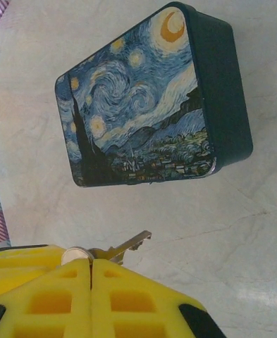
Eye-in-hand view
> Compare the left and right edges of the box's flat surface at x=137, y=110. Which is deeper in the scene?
The left edge.
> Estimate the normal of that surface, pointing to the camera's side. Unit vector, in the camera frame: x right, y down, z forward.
(-0.64, 0.18, -0.75)
